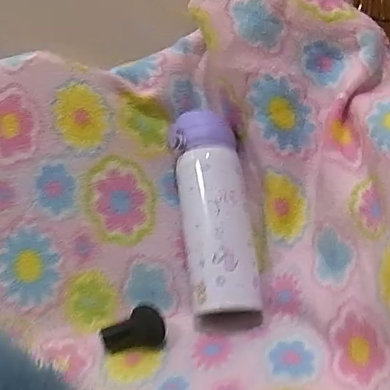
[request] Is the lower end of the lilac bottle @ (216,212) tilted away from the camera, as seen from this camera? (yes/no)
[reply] No
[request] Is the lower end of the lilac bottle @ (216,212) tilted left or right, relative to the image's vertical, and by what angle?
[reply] Right by 9 deg
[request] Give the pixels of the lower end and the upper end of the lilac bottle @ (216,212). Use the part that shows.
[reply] (228,315) and (197,109)
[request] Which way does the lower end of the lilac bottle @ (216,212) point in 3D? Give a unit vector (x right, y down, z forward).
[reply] (0.12, 0.91, -0.39)
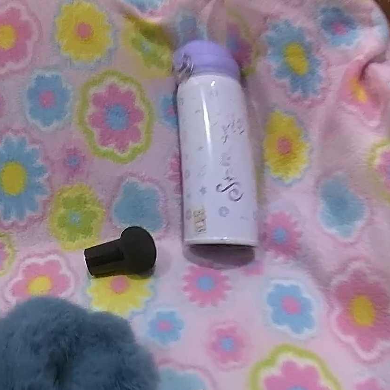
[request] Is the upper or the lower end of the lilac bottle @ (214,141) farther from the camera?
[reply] Upper
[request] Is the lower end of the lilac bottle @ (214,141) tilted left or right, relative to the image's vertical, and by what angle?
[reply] Right by 5 deg
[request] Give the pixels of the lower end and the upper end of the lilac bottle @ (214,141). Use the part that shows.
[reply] (218,245) and (200,40)
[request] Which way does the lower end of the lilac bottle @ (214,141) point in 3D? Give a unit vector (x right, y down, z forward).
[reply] (0.01, 0.97, -0.23)
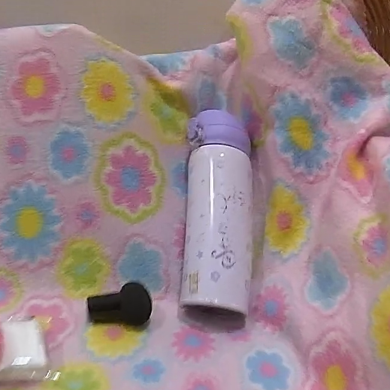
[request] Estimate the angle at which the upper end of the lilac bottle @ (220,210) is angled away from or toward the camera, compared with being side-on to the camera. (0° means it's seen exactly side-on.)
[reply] Away by 23 deg
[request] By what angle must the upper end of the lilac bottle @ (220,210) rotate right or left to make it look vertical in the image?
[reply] Turn it left by 1 deg
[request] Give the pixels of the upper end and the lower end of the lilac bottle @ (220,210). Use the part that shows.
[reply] (217,110) and (213,310)
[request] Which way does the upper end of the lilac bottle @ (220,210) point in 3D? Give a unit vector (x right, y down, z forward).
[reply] (0.06, -0.91, 0.40)
